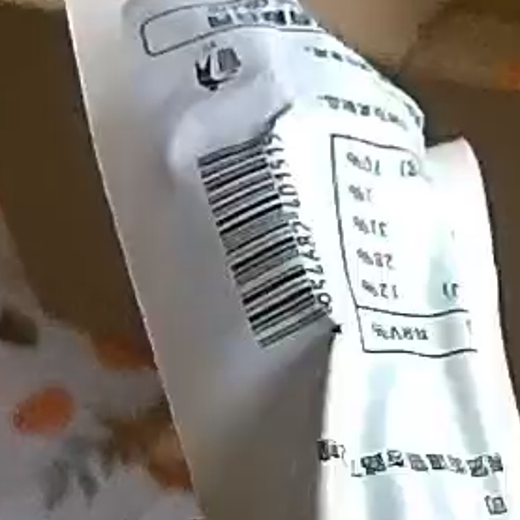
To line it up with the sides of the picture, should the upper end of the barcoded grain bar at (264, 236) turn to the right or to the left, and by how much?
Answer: turn it right by 18°
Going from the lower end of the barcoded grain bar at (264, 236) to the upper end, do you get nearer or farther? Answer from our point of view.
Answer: farther
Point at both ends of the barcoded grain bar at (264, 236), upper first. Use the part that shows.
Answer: (231, 136) and (298, 337)
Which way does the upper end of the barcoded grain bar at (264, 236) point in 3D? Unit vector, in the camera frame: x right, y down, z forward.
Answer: [-0.28, -0.84, 0.47]
